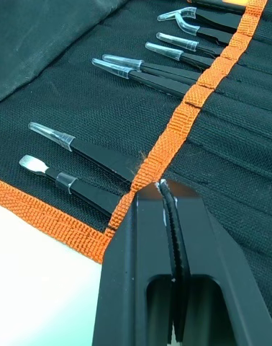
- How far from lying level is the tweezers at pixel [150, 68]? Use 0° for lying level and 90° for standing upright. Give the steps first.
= Ends: right [199, 80]; left [102, 56]
Axis, left to right (right, down, forward): x=0.89, y=0.34, z=-0.31
Up: x=-0.07, y=-0.50, z=-0.86
Result: 2 deg
